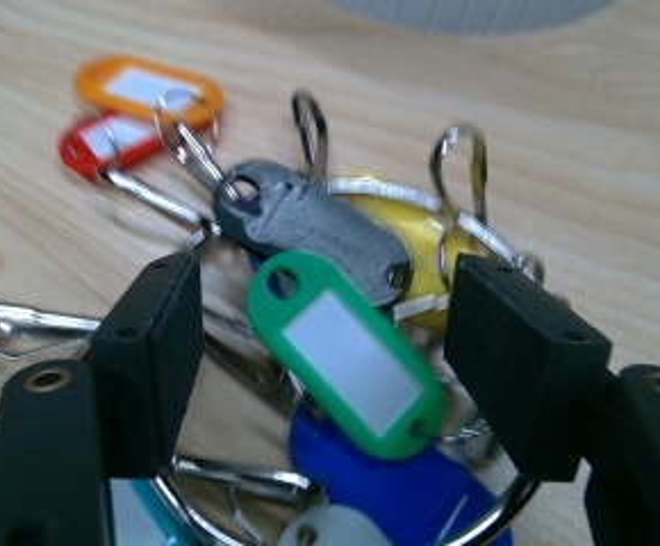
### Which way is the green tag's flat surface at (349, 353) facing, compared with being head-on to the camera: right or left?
right

